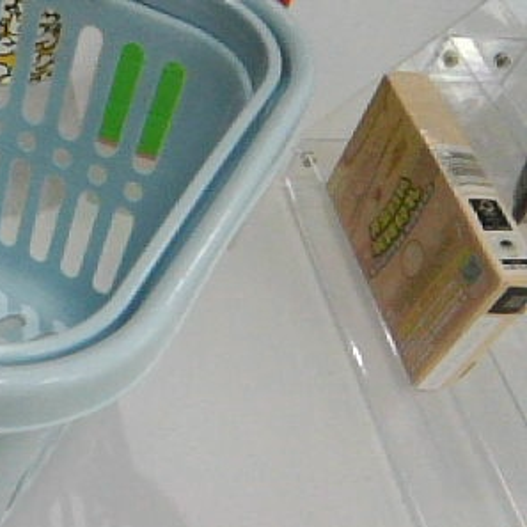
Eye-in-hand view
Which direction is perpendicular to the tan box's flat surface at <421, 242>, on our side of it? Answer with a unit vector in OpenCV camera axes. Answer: x=-0.90, y=-0.03, z=-0.43
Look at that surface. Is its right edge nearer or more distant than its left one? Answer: Nearer
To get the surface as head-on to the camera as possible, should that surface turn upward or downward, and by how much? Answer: Turn it downward by 5 deg
